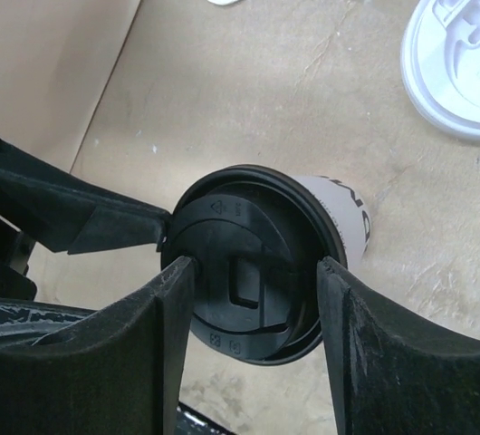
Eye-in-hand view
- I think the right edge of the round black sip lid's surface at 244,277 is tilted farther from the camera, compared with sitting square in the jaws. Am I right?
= no
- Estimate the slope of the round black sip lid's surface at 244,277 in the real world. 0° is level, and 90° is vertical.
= 1 degree
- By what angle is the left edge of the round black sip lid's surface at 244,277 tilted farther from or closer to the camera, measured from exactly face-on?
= 34 degrees farther
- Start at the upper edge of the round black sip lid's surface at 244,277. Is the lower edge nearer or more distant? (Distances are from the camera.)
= more distant
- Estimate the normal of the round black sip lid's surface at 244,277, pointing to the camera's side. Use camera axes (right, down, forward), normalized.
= x=-0.54, y=0.18, z=-0.82
